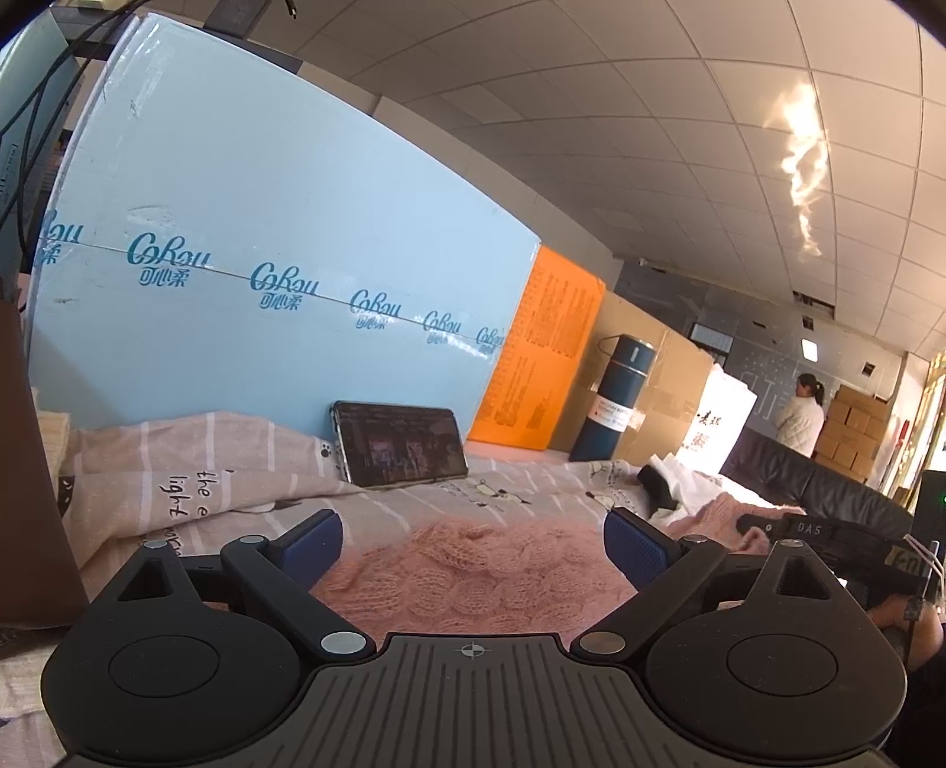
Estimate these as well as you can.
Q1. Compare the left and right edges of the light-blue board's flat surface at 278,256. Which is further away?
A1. right

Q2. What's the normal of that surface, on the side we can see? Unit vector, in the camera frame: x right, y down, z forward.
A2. [0.76, 0.34, -0.56]

